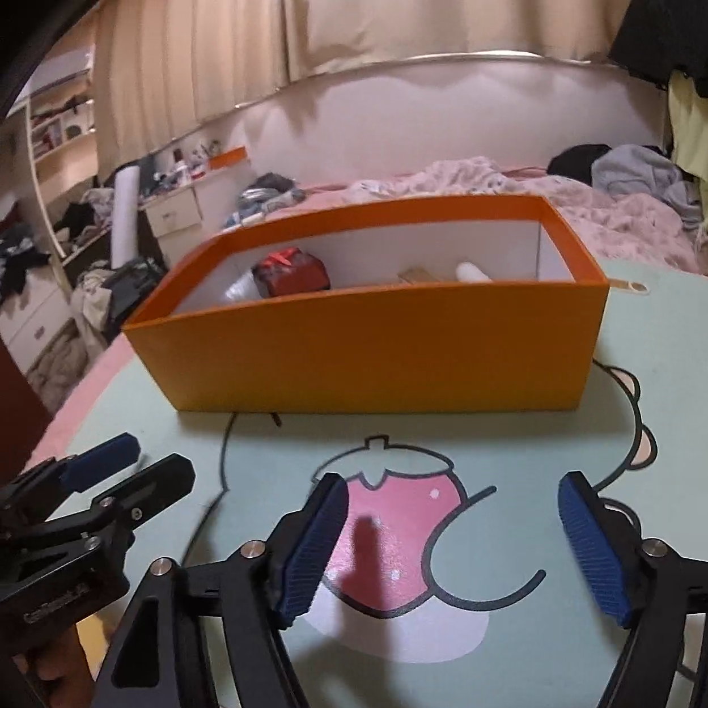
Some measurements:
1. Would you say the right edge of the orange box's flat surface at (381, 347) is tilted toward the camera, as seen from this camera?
yes
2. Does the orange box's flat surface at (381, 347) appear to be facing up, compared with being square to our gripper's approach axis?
no
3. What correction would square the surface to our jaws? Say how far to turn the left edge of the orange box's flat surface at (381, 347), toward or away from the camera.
turn it 2° toward the camera
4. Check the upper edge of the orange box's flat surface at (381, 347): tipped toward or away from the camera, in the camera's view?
toward
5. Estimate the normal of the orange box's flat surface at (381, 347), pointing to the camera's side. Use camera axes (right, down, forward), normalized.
(-0.24, 0.65, -0.72)
